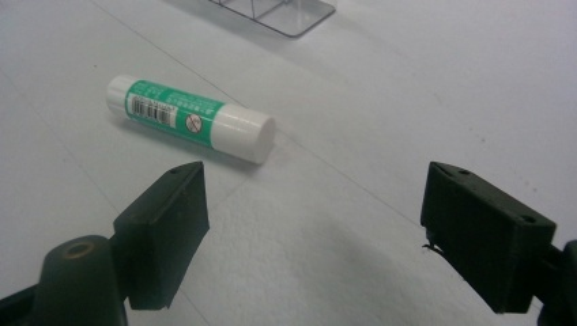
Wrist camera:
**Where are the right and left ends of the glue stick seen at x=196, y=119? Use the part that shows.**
x=273, y=142 and x=106, y=91

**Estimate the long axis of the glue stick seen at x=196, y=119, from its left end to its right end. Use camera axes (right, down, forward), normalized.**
x=0.93, y=0.30, z=-0.23

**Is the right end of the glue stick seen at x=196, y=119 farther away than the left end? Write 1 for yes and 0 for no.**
0

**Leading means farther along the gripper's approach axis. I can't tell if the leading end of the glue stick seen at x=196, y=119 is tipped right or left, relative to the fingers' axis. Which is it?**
Left

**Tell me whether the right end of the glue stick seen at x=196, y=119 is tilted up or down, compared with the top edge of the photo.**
Down

